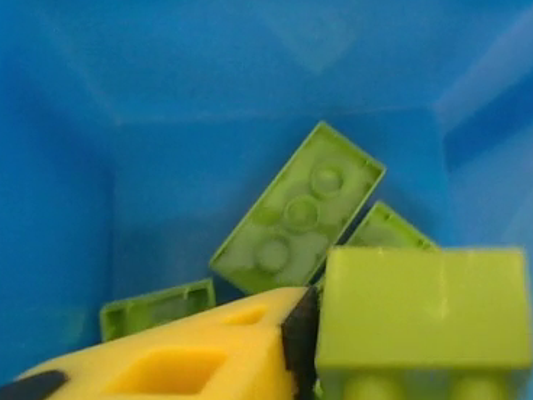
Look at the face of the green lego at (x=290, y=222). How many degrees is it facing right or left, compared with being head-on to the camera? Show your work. Normal (right, down, forward): (0.05, -0.18, -0.98)
Result: Right by 5°
